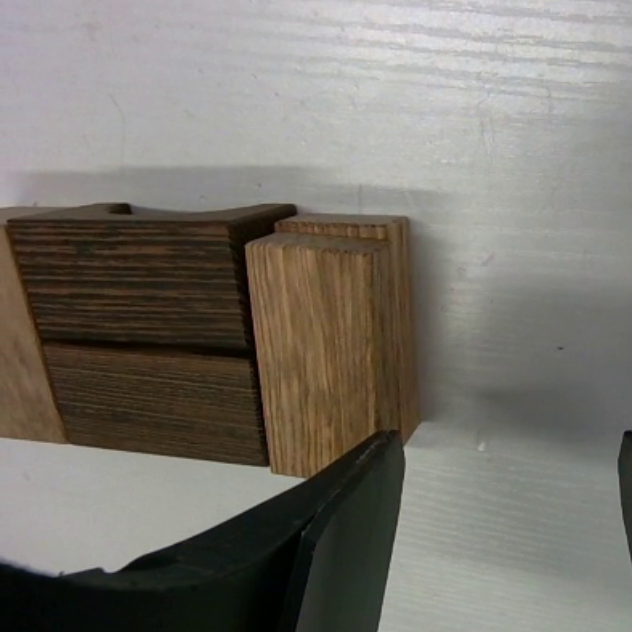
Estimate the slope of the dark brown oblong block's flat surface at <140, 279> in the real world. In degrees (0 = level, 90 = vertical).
0°.
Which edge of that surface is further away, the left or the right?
Left.
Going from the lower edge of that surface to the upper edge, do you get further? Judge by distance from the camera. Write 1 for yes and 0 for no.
0
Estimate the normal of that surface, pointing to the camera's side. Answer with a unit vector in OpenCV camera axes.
x=-0.45, y=0.29, z=-0.84
